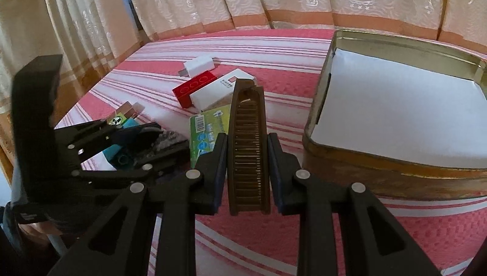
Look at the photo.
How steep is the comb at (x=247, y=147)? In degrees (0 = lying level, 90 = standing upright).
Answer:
12°
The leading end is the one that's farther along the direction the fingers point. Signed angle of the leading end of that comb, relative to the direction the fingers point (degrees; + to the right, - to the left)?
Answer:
0
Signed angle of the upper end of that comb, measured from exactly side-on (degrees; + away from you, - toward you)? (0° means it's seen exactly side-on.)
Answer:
27
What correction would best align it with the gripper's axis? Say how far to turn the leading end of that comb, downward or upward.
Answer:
turn it 34° down
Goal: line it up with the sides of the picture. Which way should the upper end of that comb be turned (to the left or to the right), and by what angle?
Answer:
0°
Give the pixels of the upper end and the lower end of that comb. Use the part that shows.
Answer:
(x=246, y=78) and (x=247, y=215)
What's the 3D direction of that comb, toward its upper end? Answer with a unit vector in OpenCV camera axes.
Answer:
[0.00, -0.90, 0.44]
